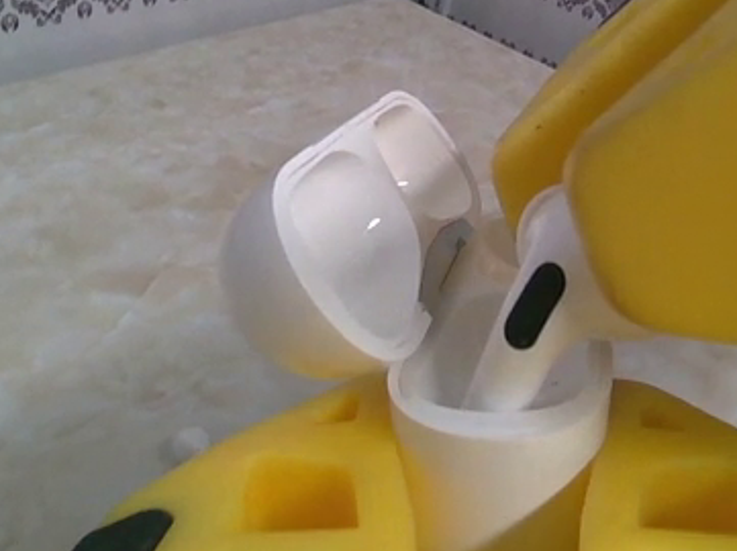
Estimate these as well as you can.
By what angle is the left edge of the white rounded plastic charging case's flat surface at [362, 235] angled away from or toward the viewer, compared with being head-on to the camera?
37 degrees toward
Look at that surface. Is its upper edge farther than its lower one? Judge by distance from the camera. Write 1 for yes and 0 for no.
1
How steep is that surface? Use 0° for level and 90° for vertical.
35 degrees
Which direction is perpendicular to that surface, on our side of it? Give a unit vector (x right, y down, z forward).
x=0.56, y=-0.36, z=-0.75
